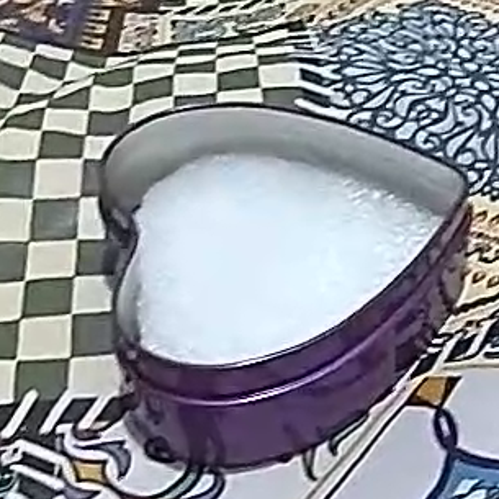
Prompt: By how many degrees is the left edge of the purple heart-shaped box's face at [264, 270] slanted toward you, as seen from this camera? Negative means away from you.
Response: -5

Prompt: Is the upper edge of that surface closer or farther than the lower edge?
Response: farther

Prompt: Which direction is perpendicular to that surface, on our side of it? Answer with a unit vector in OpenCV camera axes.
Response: [-0.07, -0.73, -0.68]

